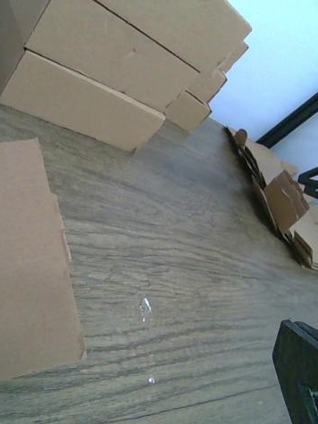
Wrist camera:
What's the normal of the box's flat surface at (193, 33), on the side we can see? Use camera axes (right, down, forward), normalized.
(0.32, 0.84, -0.43)

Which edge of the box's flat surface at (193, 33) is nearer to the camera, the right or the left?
left

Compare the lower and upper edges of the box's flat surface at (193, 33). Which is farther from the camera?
lower

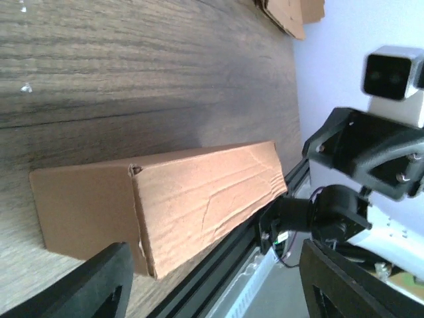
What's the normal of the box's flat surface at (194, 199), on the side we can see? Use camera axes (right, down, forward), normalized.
(0.82, -0.14, -0.56)

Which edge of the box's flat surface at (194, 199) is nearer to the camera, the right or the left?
left

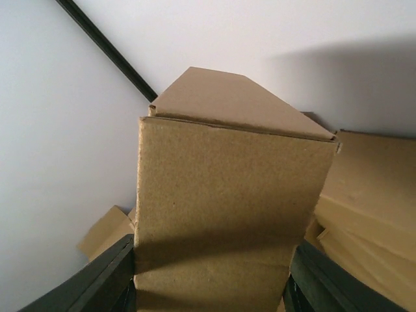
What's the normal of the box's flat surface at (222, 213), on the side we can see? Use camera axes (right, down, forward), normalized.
(0.02, 0.38, -0.92)

